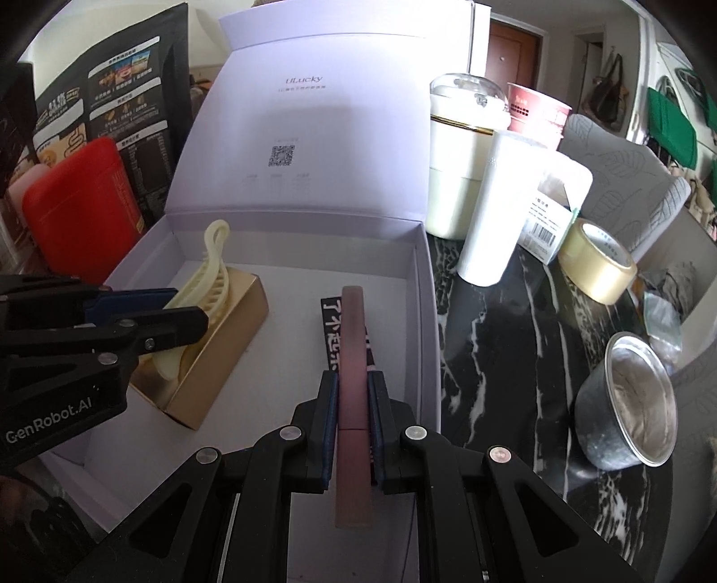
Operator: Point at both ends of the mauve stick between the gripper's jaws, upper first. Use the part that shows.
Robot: 352,286 and 354,527
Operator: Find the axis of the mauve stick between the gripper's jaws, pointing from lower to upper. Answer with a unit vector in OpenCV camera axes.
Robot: [-0.02, -0.59, 0.81]
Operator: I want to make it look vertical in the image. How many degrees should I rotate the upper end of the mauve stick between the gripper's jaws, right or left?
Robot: 0°
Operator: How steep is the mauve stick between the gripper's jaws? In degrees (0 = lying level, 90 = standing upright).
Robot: 10°
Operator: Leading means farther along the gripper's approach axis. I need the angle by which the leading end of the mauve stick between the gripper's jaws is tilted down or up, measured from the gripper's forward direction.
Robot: Up by 24°
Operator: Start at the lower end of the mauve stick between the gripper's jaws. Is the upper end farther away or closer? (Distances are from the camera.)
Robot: Farther away
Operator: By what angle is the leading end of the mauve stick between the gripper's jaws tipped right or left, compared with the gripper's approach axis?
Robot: 0°
